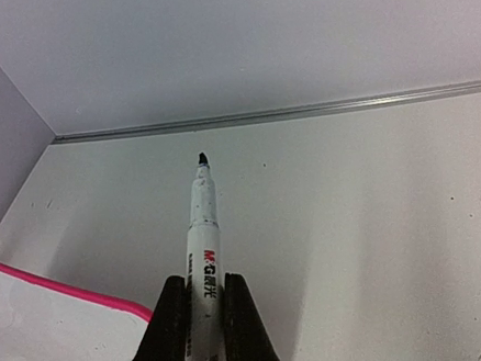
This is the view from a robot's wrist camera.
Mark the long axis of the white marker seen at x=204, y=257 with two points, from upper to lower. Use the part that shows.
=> x=205, y=154 and x=203, y=360
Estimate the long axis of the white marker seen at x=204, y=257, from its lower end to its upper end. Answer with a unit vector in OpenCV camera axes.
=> [-0.07, -0.61, 0.79]
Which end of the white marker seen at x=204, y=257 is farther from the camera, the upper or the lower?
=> upper
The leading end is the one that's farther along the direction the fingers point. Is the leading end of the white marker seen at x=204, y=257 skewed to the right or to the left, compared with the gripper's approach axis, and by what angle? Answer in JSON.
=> {"direction": "none", "degrees": 0}
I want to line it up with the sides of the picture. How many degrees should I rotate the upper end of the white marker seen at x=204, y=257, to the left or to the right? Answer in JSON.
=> {"turn": "left", "degrees": 1}
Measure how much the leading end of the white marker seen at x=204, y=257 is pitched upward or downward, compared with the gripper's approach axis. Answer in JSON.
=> {"direction": "down", "degrees": 1}
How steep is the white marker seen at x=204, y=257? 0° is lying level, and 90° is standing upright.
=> 11°
